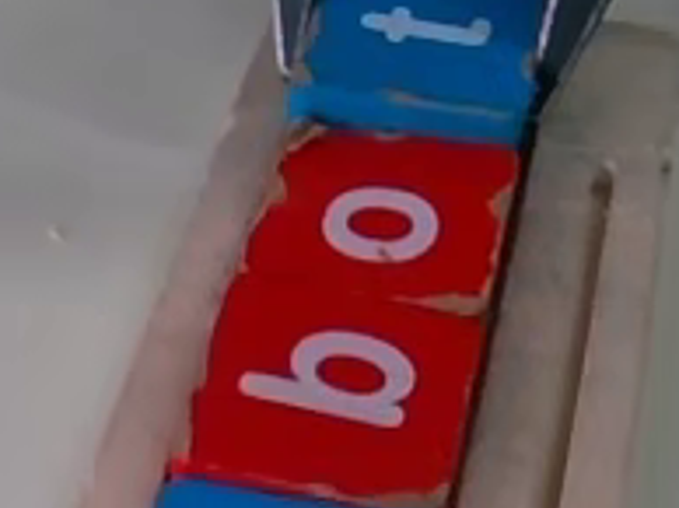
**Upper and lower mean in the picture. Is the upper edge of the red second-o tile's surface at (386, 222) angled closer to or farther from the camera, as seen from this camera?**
farther

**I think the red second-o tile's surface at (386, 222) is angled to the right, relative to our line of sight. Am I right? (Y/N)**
Y

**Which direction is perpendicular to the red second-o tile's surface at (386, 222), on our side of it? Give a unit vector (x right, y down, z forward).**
(0.09, -0.74, -0.67)

